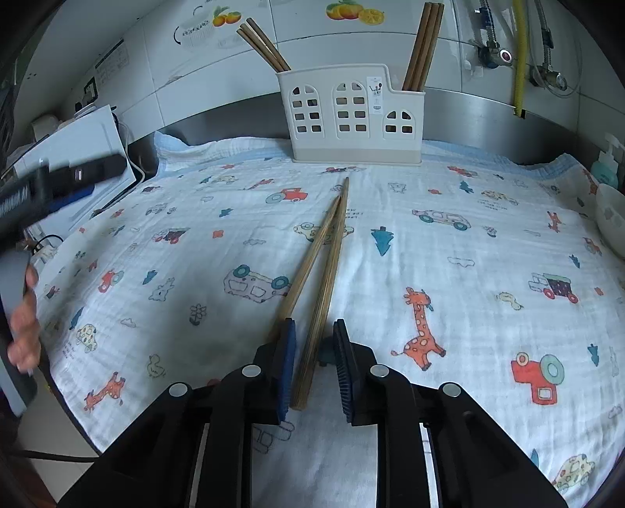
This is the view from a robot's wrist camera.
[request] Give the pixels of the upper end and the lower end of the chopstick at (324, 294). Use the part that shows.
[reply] (349, 178) and (296, 409)
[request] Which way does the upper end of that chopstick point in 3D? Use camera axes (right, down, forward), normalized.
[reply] (0.21, -0.67, 0.72)
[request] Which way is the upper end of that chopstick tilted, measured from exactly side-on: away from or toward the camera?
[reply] away from the camera
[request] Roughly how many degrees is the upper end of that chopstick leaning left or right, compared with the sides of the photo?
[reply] 13 degrees right
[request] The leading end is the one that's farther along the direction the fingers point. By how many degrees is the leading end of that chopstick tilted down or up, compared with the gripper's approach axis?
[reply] 31 degrees up
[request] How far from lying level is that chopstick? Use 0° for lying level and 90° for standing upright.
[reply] 1 degree
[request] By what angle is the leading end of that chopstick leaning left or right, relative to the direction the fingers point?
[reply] 14 degrees right
